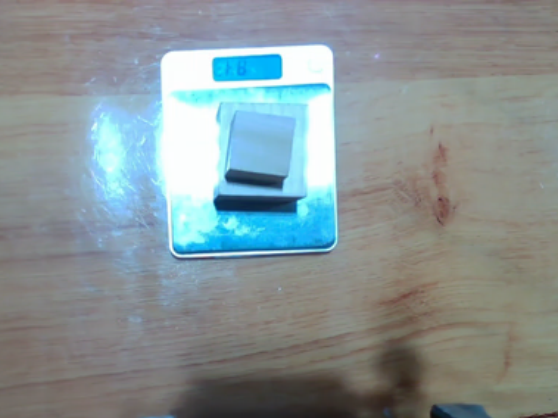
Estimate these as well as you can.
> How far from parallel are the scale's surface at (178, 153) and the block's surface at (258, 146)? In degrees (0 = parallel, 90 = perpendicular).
2 degrees.
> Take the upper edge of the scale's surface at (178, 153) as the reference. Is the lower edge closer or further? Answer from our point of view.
Closer.
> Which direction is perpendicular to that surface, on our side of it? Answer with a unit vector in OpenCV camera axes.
x=0.12, y=-0.07, z=-0.99
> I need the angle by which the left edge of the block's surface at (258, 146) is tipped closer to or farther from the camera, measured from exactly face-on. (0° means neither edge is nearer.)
Closer by 5 degrees.
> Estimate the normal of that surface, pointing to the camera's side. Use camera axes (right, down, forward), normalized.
x=0.13, y=-0.03, z=-0.99
